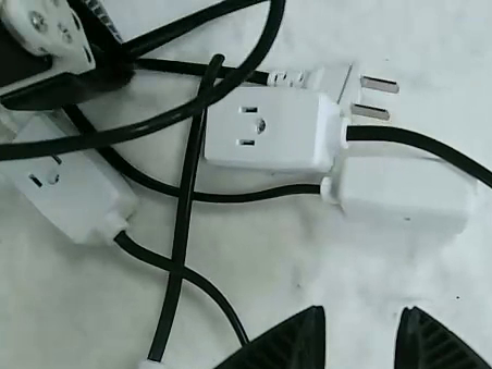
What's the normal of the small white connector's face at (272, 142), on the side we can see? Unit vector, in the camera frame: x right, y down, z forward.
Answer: x=-0.29, y=-0.25, z=-0.92
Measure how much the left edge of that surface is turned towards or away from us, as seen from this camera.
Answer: away by 14°
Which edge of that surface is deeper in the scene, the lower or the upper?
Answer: upper
